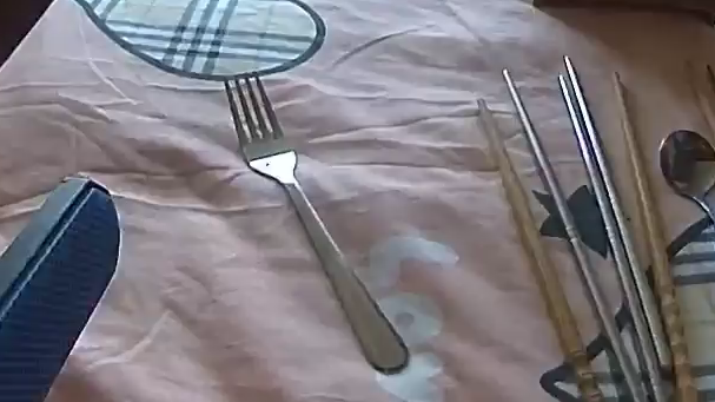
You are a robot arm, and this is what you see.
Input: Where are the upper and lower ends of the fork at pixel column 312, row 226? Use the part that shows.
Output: column 232, row 77 and column 399, row 371
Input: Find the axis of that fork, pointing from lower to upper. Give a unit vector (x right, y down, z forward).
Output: [-0.42, -0.67, 0.61]
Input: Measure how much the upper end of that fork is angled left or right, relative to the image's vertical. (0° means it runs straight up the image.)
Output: 30 deg left
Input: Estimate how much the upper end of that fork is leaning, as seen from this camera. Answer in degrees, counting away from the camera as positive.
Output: 40
